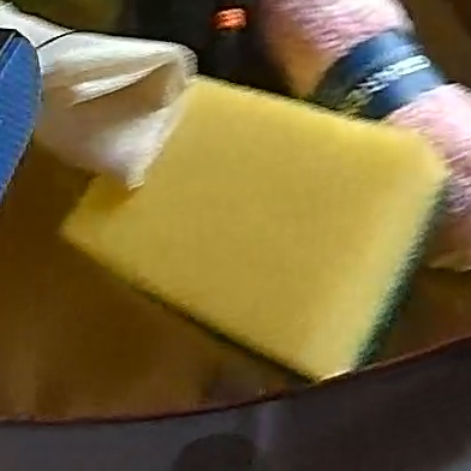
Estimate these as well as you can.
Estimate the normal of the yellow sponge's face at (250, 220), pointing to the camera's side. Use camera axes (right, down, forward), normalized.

(-0.48, -0.32, -0.82)

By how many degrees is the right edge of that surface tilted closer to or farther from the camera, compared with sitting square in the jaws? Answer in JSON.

{"direction": "closer", "degrees": 27}

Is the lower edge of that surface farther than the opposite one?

no

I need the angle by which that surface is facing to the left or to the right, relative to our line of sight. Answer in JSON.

{"direction": "left", "degrees": 30}

